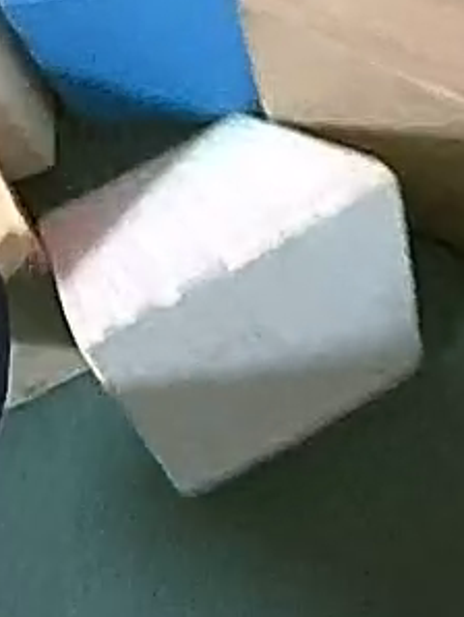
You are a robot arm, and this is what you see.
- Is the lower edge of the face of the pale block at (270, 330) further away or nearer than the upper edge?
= further away
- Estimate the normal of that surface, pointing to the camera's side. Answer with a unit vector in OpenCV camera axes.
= (0.40, 0.70, -0.59)
